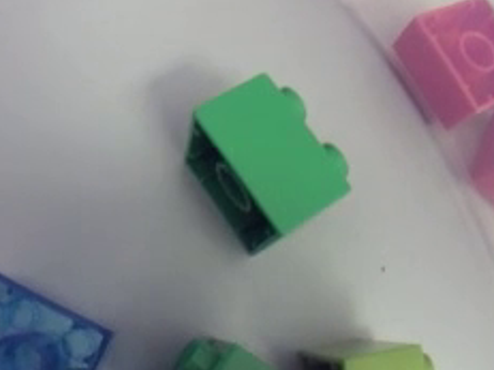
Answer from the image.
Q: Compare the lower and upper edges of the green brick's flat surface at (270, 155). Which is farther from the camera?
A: the upper edge
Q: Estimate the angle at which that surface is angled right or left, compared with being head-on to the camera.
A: 14 deg right
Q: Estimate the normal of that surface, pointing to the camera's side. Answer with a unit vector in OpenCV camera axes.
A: [0.19, -0.27, -0.94]
